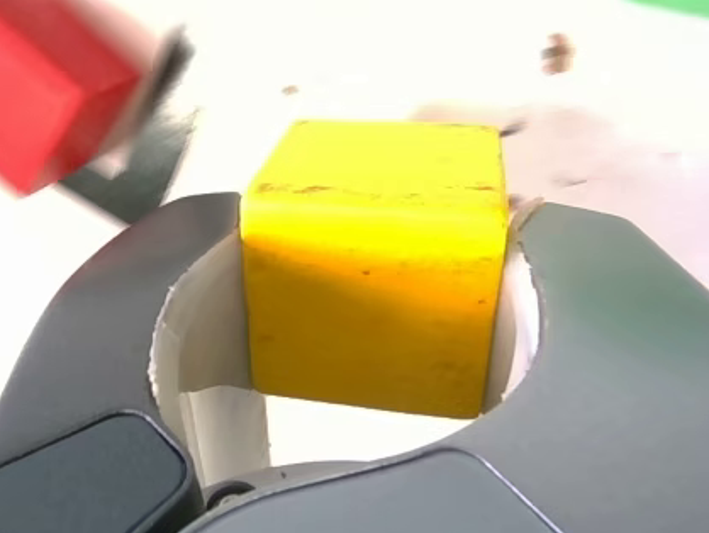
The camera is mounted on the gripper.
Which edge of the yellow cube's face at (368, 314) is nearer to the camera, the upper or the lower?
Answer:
Upper
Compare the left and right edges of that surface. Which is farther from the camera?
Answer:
Left
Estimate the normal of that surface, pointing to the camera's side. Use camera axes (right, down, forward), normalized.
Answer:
[-0.14, 0.48, -0.87]
